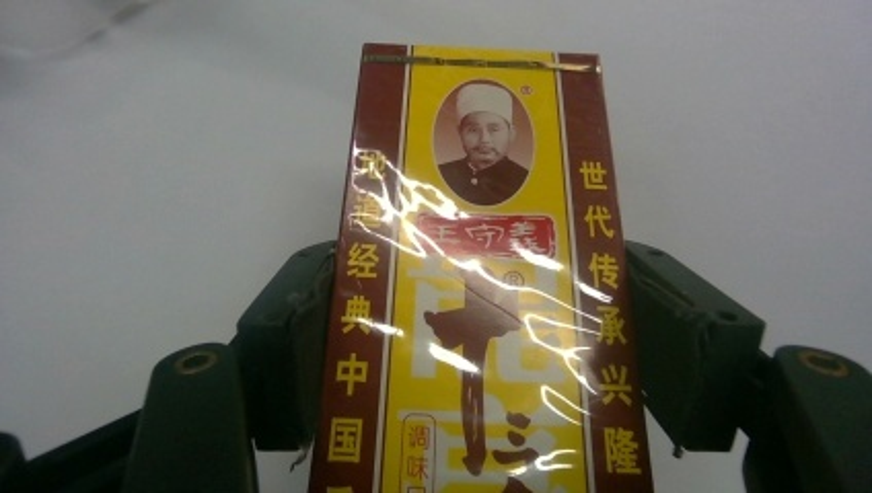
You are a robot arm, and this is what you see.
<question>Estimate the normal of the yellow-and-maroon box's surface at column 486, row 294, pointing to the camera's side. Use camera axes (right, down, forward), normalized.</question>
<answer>[0.01, -0.39, -0.92]</answer>
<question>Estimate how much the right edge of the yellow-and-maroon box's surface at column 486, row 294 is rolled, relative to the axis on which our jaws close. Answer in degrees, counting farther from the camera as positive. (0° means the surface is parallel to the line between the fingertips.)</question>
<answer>0</answer>
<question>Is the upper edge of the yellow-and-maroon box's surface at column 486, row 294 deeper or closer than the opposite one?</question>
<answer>Deeper.</answer>
